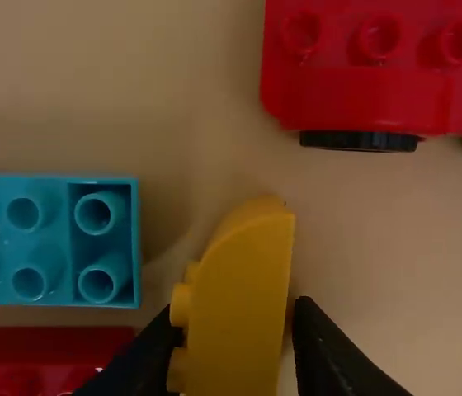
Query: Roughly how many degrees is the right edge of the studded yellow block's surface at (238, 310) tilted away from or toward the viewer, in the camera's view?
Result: 1° away from the viewer
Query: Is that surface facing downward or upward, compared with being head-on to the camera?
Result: Downward
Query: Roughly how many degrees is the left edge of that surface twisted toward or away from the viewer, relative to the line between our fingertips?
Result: 1° toward the viewer
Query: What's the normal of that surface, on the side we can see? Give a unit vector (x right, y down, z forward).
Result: [-0.01, 0.10, -0.99]
